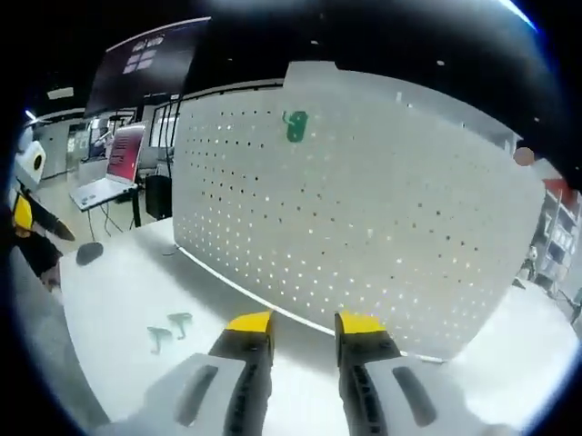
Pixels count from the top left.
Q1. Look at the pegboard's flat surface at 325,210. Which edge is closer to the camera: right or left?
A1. Right.

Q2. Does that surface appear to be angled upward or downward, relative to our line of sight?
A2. Down.

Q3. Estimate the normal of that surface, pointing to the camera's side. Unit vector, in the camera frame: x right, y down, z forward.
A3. (-0.45, 0.22, -0.87)

